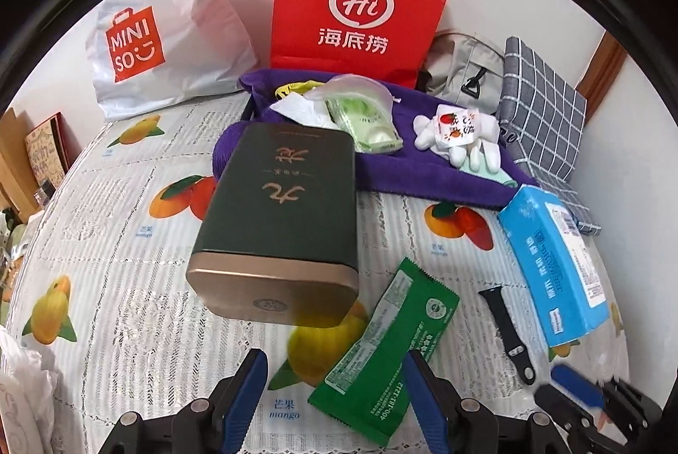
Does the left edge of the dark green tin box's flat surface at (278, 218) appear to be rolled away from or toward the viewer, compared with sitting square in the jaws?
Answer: toward
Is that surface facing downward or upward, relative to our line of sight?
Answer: up
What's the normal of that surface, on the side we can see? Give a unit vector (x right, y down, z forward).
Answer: (0.18, -0.60, -0.78)
